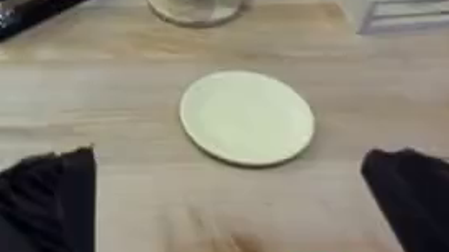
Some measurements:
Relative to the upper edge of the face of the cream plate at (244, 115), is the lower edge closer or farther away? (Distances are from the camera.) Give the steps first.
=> Normal (right, down, forward): (0.11, -0.68, -0.73)
Result: closer
